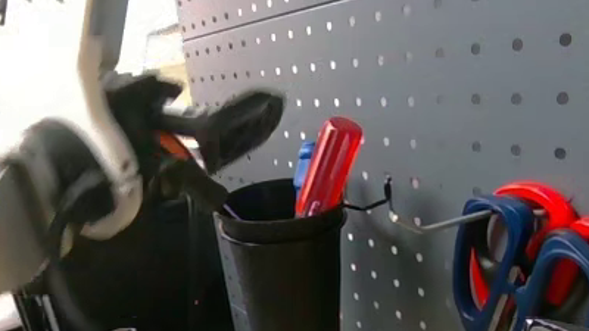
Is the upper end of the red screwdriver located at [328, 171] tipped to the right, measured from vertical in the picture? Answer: yes
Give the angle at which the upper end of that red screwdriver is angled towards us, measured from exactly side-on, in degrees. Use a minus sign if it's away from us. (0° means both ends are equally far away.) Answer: 24
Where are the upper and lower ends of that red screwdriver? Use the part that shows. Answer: [349, 119] and [309, 221]
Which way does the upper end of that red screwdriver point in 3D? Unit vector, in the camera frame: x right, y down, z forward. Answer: [0.30, -0.86, -0.41]
